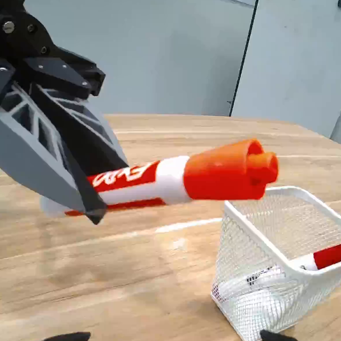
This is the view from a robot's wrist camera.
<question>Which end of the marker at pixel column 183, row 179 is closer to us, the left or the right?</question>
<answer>Right.</answer>
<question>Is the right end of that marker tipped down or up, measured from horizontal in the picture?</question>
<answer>Up.</answer>
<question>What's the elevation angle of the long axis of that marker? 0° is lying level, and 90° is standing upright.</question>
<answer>29°.</answer>
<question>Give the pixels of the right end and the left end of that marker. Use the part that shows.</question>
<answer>column 278, row 165 and column 92, row 194</answer>
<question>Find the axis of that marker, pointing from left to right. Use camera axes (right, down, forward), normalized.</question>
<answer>x=0.80, y=-0.15, z=-0.59</answer>
